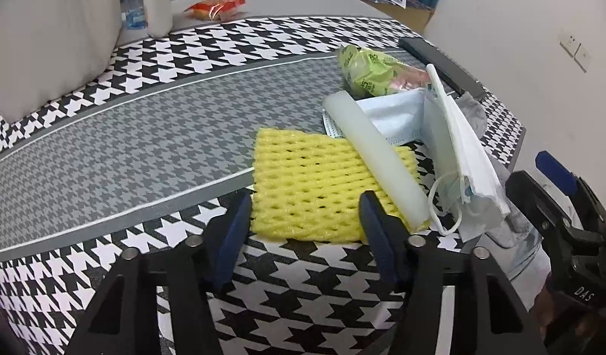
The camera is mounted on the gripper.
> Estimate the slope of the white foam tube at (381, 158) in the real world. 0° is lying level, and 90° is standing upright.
3 degrees
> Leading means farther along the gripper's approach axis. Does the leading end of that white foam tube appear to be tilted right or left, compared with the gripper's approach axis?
Left
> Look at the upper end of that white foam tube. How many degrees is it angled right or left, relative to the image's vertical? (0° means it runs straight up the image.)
Left by 35 degrees
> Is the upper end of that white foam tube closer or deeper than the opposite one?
Deeper
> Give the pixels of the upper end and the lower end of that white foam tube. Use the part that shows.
(331, 92) and (427, 227)
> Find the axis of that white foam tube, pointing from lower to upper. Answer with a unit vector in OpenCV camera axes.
[-0.45, -0.82, 0.35]
